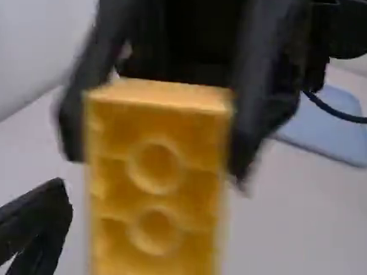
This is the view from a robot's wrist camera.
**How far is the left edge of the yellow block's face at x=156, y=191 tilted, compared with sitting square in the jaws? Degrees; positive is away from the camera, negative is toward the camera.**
2

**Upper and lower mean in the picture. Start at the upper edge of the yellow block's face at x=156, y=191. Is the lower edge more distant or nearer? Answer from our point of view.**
More distant.

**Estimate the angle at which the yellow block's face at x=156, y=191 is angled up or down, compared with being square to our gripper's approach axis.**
20° up.

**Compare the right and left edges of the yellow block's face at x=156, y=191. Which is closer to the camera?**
The right edge.

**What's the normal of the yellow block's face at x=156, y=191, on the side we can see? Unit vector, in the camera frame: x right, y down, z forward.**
[-0.17, 0.29, -0.94]

